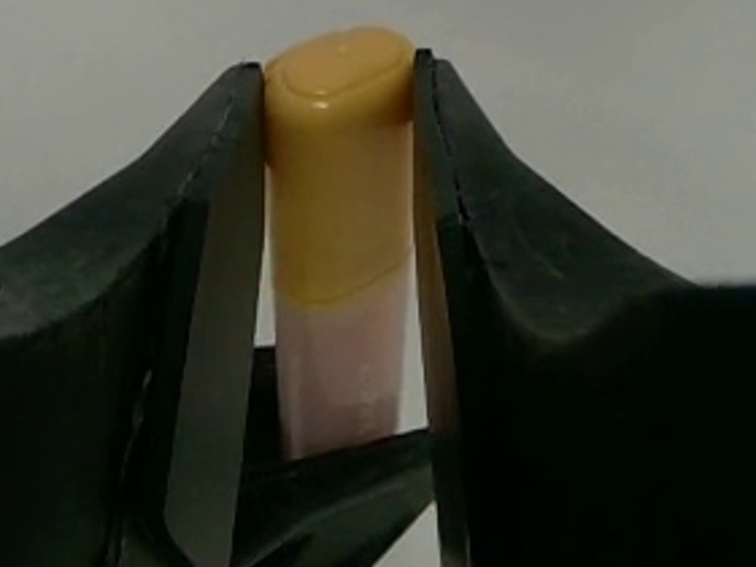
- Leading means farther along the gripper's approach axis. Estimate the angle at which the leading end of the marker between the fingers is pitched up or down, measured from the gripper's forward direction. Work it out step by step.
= Ends: upper <331, 28>; lower <348, 456>
Axis, lower to upper (right, down, forward): x=-0.01, y=-0.65, z=-0.76
Fingers: x=-0.01, y=-0.92, z=0.39
Result: up by 72°
